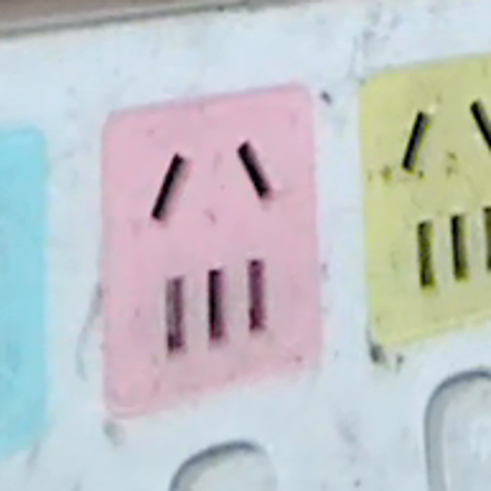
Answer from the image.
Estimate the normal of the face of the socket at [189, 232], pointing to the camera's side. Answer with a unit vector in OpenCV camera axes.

(0.54, 0.11, -0.83)

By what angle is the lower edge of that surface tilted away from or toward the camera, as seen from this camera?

Away by 7 degrees.

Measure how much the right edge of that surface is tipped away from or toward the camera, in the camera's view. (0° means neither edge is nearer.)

Away by 31 degrees.

